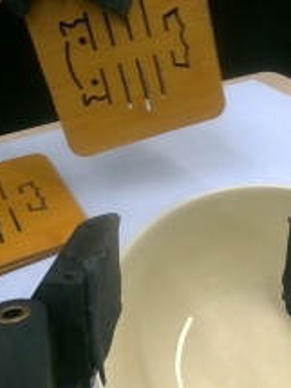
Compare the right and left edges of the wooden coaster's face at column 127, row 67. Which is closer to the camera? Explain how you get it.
Normal (right, down, forward): (0.22, 0.28, -0.94)
Result: the left edge
